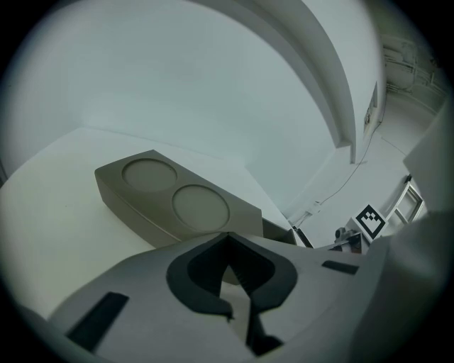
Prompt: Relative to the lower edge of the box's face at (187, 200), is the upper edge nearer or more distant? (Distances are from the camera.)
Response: More distant

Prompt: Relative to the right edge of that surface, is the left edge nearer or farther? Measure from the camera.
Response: Nearer

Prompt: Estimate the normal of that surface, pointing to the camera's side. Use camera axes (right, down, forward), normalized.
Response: [0.44, -0.74, -0.52]

